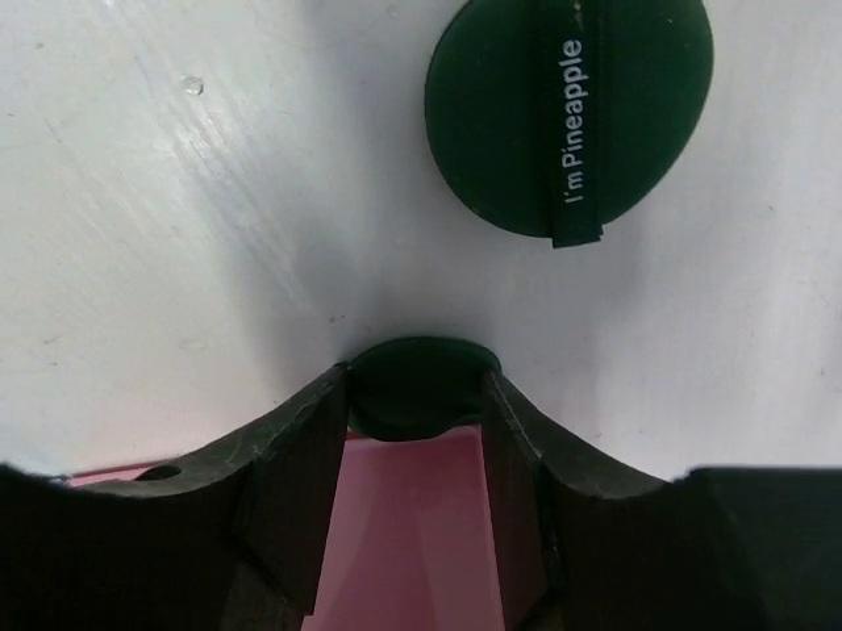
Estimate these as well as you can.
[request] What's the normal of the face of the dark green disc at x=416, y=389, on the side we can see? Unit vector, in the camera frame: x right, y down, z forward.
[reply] (0.00, 0.55, -0.83)
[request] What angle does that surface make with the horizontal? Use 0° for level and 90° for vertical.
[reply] 11°
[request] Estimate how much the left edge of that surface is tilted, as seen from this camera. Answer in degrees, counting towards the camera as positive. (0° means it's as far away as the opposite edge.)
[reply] 0
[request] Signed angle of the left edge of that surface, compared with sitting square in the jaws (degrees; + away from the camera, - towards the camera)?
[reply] -2
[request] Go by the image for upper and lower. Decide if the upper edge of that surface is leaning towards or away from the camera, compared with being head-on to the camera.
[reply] towards the camera
